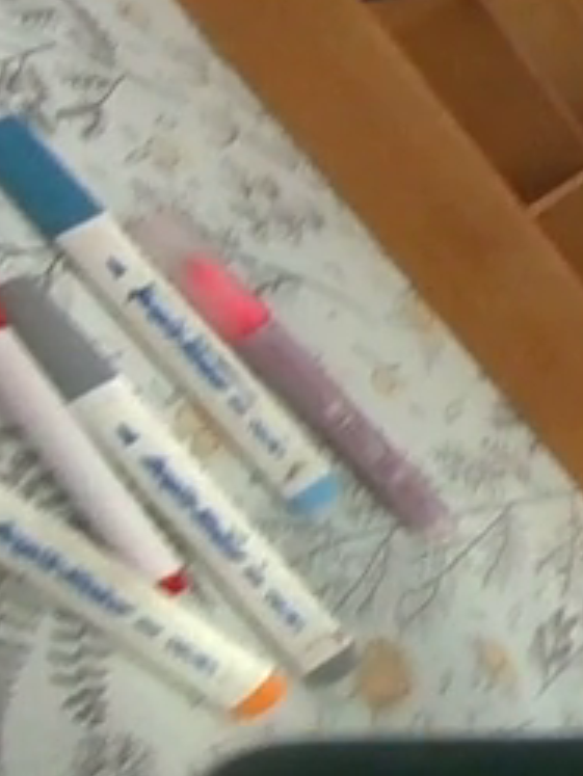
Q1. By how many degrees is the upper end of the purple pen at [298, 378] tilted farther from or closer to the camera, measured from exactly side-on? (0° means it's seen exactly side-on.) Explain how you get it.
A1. Ends: upper [143, 217]; lower [438, 524]
Axis, lower to upper (right, down, forward): (-0.63, -0.78, -0.01)
Result: 0 deg

